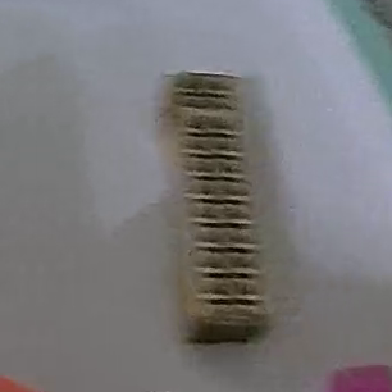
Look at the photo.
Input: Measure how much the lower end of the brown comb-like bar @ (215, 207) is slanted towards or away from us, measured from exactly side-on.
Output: 32 deg towards
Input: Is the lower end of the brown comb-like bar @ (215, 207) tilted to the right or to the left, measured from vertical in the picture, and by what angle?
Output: 5 deg right
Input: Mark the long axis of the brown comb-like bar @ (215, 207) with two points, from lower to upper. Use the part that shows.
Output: (223, 345) and (201, 69)
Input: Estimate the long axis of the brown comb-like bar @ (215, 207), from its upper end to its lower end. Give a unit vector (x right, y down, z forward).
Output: x=0.06, y=0.85, z=-0.52
